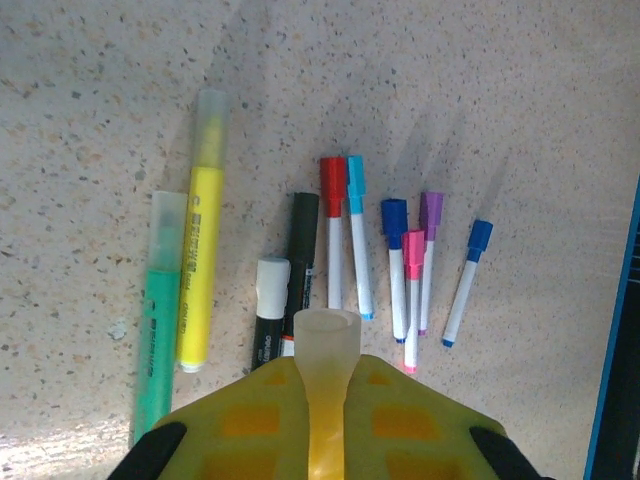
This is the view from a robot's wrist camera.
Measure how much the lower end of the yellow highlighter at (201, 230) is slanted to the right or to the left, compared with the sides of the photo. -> 6 degrees left.
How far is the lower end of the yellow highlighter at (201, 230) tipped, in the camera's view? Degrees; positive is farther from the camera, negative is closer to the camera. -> 5
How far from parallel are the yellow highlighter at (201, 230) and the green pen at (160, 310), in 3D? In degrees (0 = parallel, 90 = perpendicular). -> 1 degree.
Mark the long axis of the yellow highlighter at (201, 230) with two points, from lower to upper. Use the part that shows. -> (187, 372) and (216, 89)
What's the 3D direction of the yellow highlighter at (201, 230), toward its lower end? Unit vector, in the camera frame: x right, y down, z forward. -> (-0.12, 0.99, 0.07)
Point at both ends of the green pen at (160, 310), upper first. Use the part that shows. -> (168, 192) and (151, 440)
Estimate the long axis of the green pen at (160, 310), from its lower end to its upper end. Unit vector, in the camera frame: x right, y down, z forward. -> (0.10, -0.99, -0.07)
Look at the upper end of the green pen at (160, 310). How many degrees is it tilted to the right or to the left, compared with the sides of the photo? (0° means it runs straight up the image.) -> 4 degrees right.
